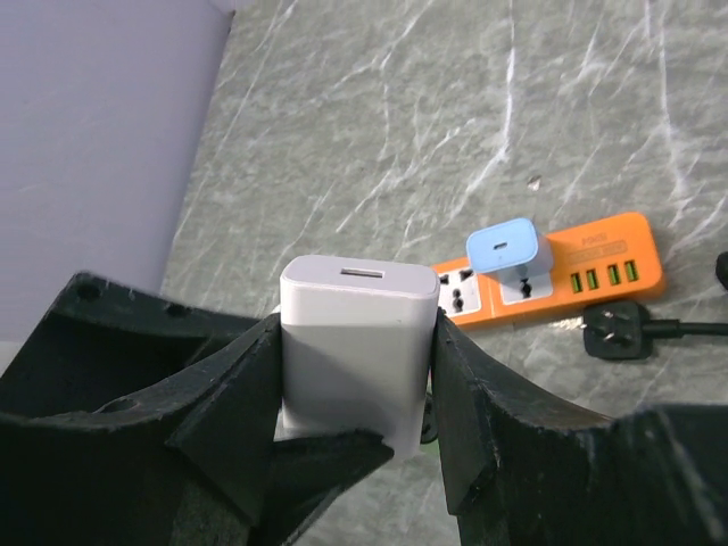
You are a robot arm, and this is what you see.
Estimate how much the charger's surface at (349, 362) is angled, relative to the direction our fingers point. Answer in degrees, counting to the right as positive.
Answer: -5
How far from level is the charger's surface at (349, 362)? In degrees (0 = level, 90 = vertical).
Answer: 45°
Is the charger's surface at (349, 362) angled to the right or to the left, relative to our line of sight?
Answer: Left
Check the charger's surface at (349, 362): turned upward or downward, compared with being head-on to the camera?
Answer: Down
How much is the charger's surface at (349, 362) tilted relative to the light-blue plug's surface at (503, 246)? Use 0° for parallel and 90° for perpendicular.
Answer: 43°
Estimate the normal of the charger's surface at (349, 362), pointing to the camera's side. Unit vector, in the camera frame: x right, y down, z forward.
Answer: x=-0.11, y=0.36, z=-0.93
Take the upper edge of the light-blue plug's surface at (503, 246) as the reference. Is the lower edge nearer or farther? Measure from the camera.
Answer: Nearer
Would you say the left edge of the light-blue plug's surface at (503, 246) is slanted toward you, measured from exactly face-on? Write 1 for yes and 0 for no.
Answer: 0
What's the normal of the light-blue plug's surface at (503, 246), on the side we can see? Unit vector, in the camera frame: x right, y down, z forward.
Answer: x=-0.58, y=-0.19, z=-0.79
